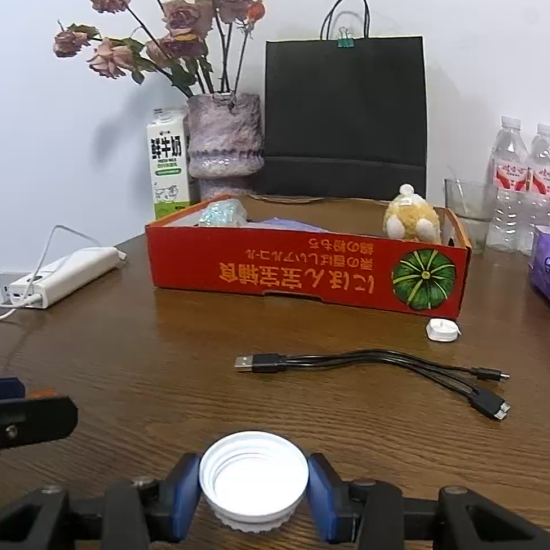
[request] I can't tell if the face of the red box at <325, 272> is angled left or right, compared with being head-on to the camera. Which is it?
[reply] Left.
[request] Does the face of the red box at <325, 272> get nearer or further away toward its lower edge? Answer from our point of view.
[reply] Further away.
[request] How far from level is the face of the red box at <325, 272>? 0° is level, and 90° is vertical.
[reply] 87°.
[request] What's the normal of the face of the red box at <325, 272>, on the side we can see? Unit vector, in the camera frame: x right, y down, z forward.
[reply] x=-0.29, y=0.37, z=-0.88
